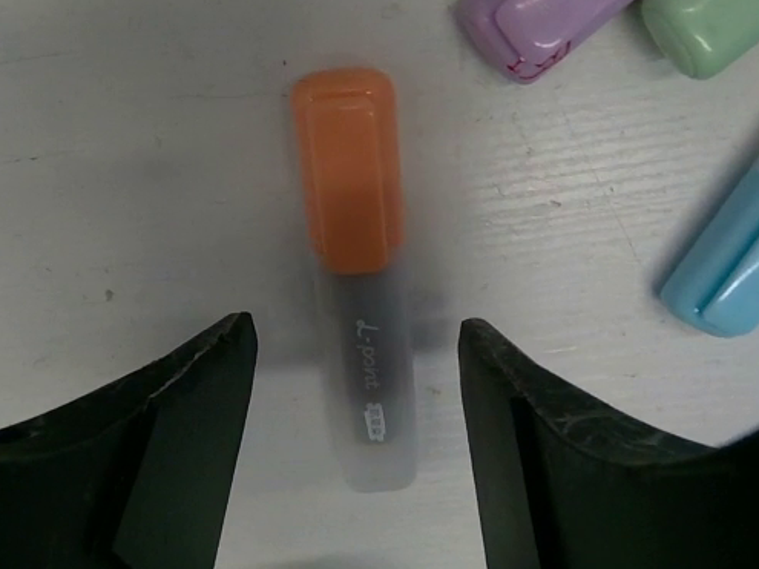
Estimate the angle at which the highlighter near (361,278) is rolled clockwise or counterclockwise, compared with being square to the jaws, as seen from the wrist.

3° CCW.

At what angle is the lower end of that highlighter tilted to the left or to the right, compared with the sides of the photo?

5° right.

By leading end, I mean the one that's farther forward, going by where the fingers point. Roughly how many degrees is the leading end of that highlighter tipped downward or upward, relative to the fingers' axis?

70° up.

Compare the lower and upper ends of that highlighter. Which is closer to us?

Upper.

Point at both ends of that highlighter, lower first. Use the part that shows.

(379,491) and (343,69)

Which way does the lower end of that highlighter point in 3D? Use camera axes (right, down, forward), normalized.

[0.06, 0.84, 0.54]

